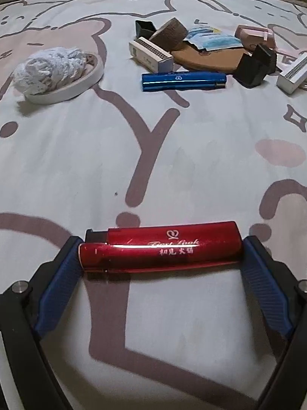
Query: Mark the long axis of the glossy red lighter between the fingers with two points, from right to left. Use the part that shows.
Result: (241, 241) and (78, 252)
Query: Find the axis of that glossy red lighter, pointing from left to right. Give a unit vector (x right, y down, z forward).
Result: x=1.00, y=-0.05, z=0.06
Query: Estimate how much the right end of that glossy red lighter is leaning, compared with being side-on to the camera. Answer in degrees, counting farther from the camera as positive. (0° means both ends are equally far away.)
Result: 5
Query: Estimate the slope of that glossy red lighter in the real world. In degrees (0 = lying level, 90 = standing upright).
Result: 2 deg.
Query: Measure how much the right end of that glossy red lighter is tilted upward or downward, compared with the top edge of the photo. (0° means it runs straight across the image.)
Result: Up by 4 deg.
